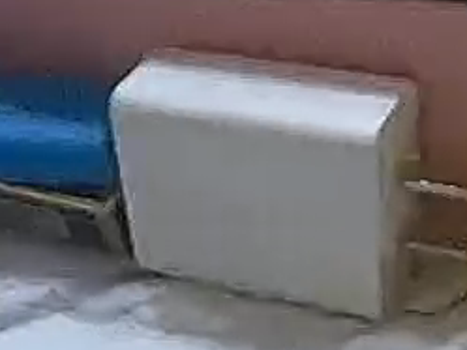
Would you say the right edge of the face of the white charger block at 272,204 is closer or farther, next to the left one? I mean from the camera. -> Closer.
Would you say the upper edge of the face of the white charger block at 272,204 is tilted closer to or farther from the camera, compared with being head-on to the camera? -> Closer.
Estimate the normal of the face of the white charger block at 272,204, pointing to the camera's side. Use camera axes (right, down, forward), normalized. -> [-0.44, 0.46, -0.78]
